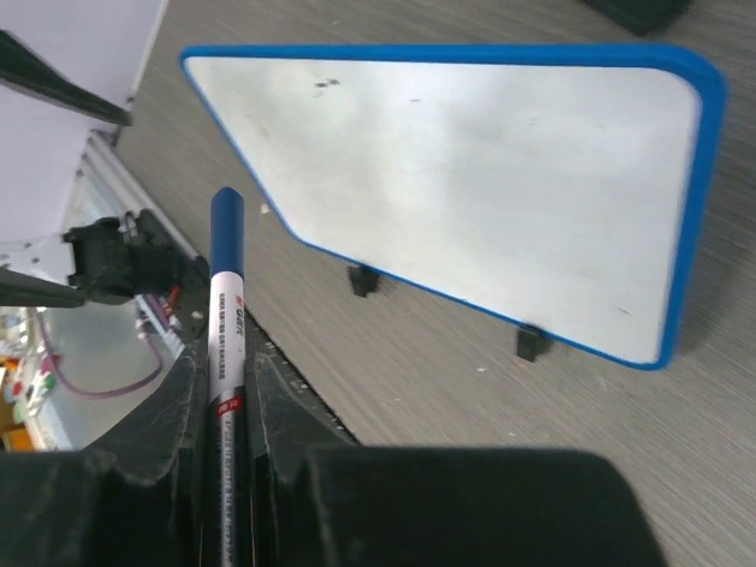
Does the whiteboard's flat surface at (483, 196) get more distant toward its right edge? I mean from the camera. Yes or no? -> no
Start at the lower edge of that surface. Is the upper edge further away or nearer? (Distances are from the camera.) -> nearer
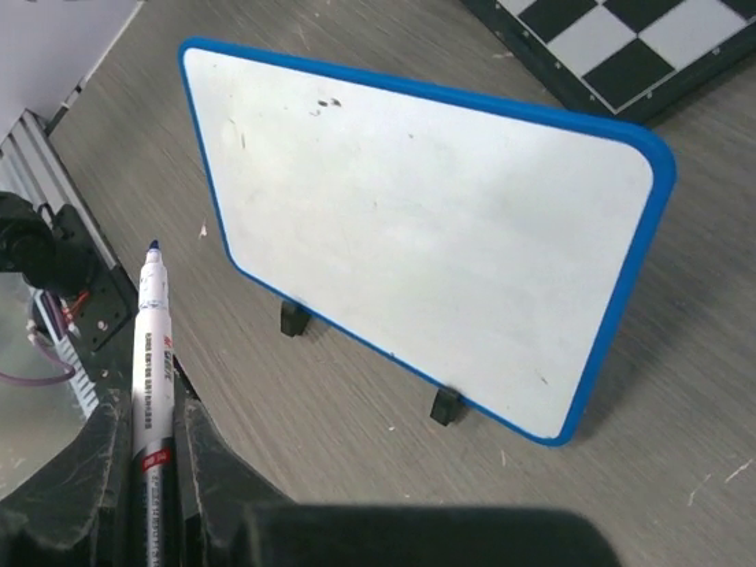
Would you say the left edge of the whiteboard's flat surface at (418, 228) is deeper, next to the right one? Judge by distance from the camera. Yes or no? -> yes
